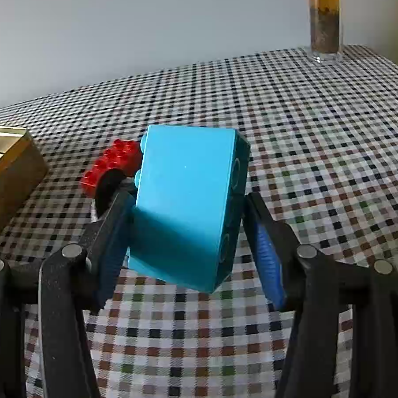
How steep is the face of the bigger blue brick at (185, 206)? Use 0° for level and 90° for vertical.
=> 45 deg.
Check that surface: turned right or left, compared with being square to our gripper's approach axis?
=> Left.
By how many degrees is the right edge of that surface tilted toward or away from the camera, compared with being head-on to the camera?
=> 21 deg toward the camera.
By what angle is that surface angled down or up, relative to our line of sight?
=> 4 deg down.
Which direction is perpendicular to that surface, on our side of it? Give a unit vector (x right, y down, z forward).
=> x=-0.32, y=0.05, z=-0.95
